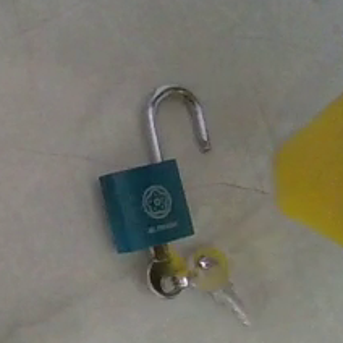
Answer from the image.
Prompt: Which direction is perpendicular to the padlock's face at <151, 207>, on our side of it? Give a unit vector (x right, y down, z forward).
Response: x=0.34, y=-0.16, z=-0.93

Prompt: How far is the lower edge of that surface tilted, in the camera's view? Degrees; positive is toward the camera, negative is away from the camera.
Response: 7

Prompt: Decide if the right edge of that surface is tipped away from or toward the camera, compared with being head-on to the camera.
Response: Away

